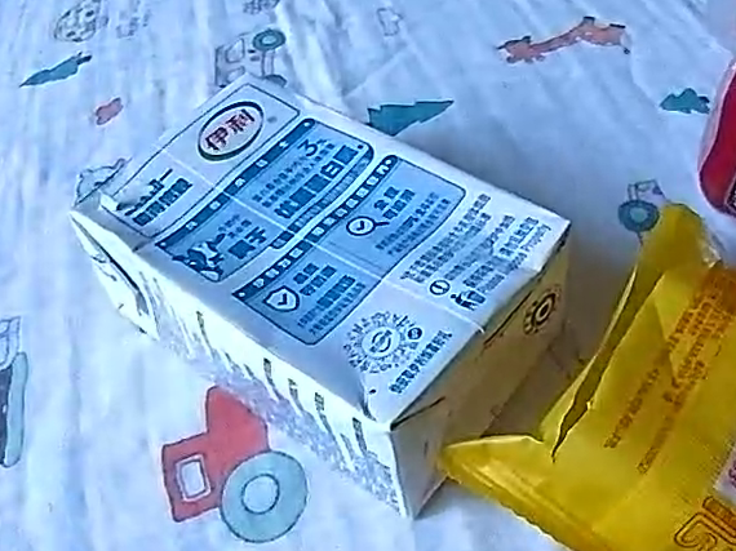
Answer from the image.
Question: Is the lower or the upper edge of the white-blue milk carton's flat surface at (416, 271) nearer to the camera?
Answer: lower

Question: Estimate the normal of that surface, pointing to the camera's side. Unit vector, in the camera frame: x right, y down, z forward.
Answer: (-0.11, -0.67, -0.73)

